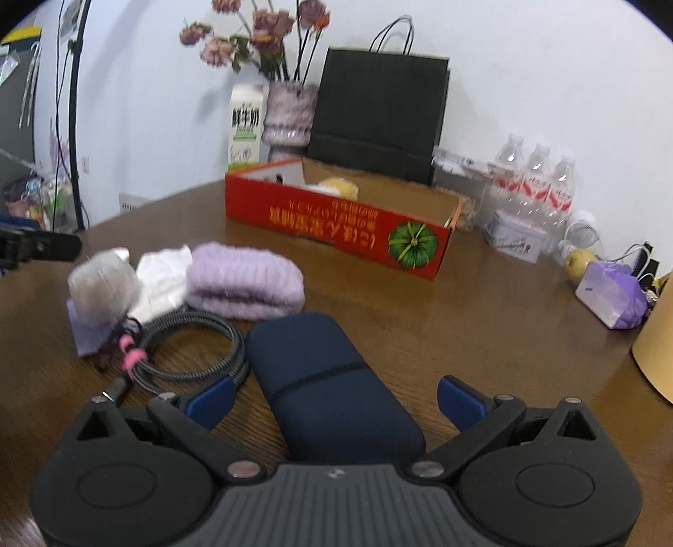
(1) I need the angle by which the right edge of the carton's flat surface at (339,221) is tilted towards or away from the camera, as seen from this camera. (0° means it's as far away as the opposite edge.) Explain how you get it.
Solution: Normal (right, down, forward): [-0.41, 0.42, -0.80]
Result: towards the camera by 25 degrees
